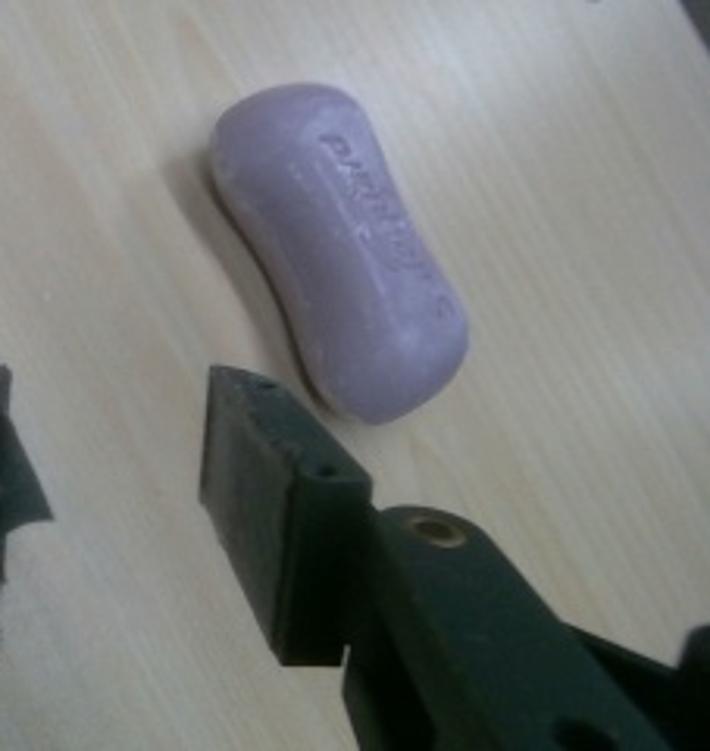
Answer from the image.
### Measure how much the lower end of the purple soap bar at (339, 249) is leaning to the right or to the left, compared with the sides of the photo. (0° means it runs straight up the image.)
25 degrees right

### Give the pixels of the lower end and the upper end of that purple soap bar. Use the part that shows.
(413, 411) and (264, 88)

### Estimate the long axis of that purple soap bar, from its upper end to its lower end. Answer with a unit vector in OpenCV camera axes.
(0.38, 0.92, 0.12)

